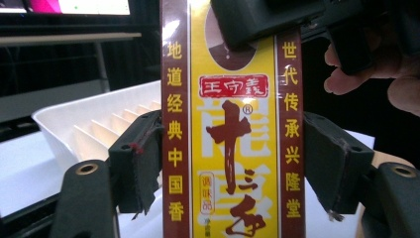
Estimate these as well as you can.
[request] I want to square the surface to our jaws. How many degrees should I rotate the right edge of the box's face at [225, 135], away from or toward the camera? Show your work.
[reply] Normal (right, down, forward): [-0.03, -0.02, -1.00]
Line between the fingertips: [1.00, 0.00, 0.00]
Result: turn it away from the camera by 2 degrees
